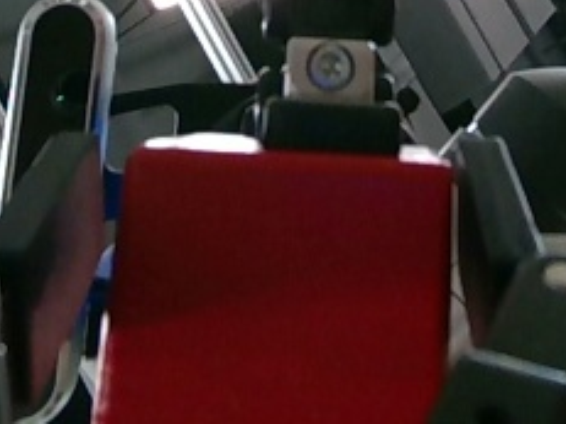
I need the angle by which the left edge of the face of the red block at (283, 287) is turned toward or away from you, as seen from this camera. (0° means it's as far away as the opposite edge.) 3 degrees away
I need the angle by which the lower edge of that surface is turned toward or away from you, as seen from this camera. 6 degrees away
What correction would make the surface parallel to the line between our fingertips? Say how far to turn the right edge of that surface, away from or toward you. turn it 1 degree toward me
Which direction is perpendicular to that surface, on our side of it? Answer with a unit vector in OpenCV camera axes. (-0.05, 0.03, -1.00)
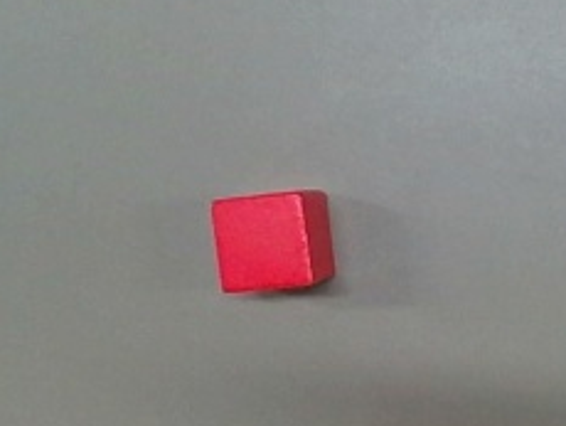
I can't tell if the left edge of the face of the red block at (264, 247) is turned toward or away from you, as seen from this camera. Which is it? away
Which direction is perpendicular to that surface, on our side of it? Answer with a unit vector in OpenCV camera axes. (-0.31, 0.07, -0.95)
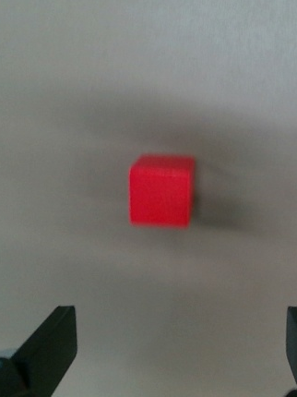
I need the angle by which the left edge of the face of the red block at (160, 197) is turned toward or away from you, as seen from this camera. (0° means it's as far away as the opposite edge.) 7 degrees away
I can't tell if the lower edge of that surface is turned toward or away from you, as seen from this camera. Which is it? away
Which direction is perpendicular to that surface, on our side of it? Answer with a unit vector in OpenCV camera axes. (-0.15, 0.37, -0.92)
